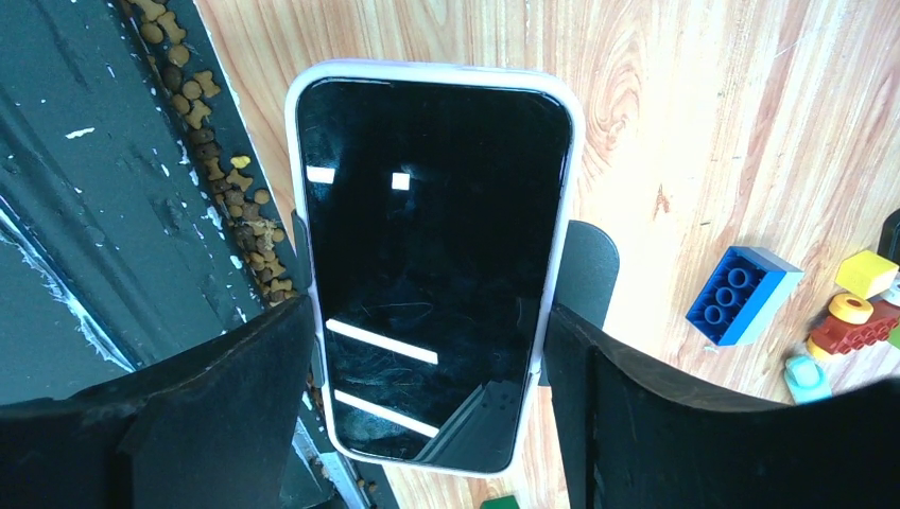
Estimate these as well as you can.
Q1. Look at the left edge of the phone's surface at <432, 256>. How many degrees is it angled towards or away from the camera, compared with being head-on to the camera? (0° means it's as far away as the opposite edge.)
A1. 15 deg away from the camera.

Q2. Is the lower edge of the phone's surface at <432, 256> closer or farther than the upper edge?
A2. Farther.

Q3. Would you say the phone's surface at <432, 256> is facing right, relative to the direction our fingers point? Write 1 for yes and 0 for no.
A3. 0

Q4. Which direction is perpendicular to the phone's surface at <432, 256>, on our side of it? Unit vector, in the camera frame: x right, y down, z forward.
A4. [-0.19, 0.48, -0.86]

